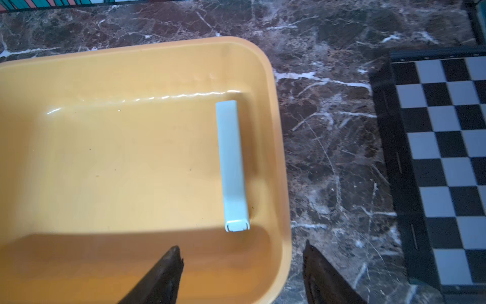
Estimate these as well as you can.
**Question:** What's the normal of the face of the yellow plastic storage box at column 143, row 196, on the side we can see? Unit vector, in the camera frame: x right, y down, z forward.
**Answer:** x=-0.04, y=-0.24, z=-0.97

